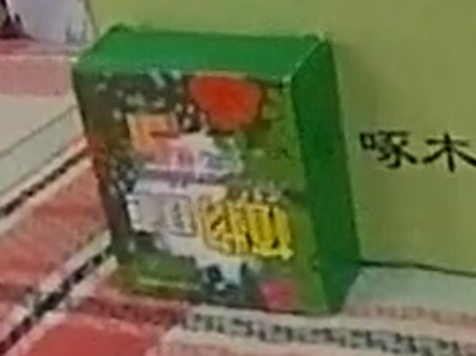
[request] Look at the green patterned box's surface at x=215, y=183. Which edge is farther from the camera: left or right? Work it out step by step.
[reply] Normal (right, down, forward): x=-0.49, y=0.46, z=-0.74
Result: the left edge
